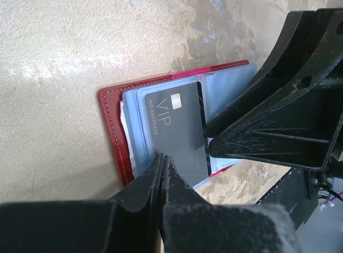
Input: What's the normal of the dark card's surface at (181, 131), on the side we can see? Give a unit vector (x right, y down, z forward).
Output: x=0.60, y=0.12, z=-0.79
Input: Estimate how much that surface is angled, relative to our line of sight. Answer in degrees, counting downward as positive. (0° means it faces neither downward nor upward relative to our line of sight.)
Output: 10
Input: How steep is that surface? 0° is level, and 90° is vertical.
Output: 1 degree
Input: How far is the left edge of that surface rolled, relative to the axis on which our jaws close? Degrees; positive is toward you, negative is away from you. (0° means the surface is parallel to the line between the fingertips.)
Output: 37
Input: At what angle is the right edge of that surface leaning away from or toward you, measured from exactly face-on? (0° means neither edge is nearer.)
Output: away by 40 degrees
